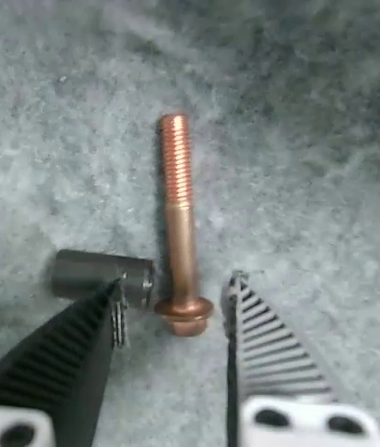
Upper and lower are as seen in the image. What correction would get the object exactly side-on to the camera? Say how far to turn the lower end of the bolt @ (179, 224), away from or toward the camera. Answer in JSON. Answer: {"turn": "toward", "degrees": 12}
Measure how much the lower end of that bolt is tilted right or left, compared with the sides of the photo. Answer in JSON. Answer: {"direction": "right", "degrees": 3}
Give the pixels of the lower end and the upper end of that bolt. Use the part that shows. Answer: (186, 335) and (173, 114)
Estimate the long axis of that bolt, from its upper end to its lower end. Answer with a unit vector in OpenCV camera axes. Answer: [0.05, 0.98, 0.20]
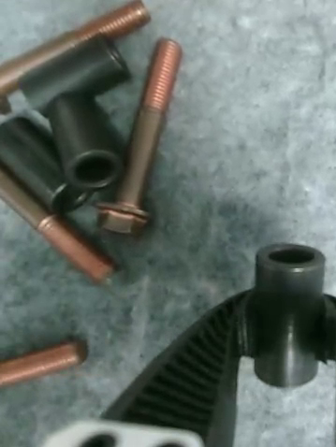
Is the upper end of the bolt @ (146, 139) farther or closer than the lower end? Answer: farther
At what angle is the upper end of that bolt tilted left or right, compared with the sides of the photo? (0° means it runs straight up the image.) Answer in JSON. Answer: {"direction": "right", "degrees": 15}
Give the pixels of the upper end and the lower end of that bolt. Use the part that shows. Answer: (172, 41) and (120, 233)
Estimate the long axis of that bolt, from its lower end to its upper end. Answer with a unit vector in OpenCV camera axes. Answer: [0.23, -0.97, 0.12]
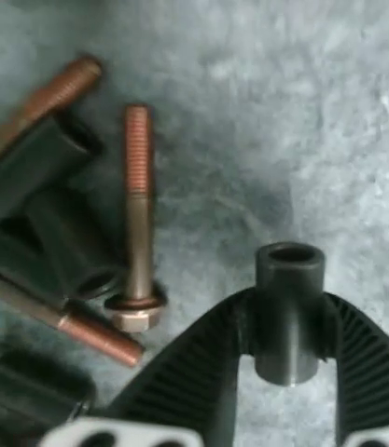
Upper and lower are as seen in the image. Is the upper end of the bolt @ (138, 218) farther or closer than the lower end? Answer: closer
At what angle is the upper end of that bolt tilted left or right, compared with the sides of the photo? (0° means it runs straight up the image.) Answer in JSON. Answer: {"direction": "left", "degrees": 1}
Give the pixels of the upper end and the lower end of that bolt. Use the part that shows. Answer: (137, 104) and (139, 331)
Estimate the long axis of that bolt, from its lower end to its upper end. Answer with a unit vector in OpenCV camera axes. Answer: [0.01, -0.99, -0.17]
